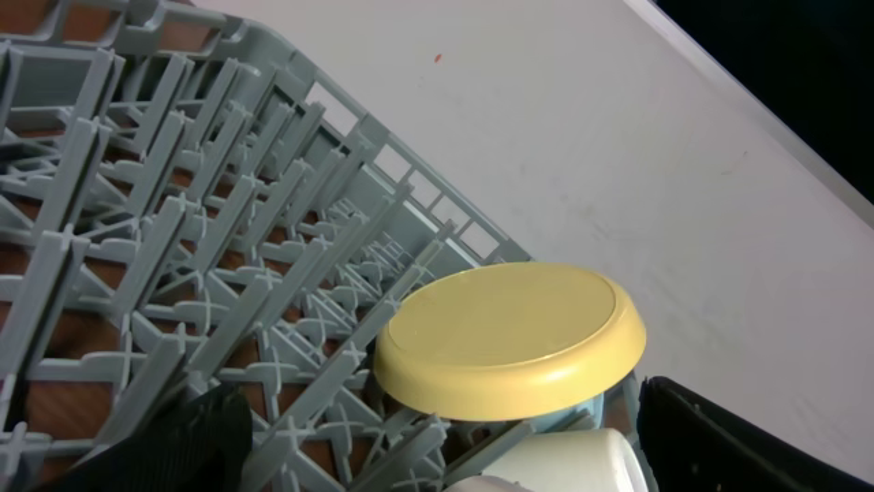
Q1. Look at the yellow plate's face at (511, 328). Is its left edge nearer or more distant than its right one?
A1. more distant

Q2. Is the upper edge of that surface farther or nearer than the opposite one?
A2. farther

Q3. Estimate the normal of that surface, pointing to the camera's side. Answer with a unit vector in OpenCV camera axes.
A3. x=-0.17, y=-0.94, z=-0.29

